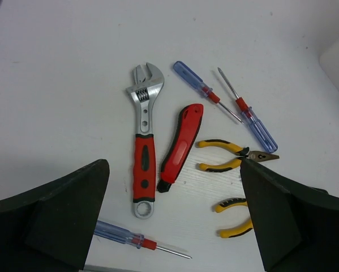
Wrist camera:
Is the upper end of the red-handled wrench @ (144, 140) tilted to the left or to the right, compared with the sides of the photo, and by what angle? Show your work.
Ends: upper (145, 62); lower (143, 218)
Result: 0°
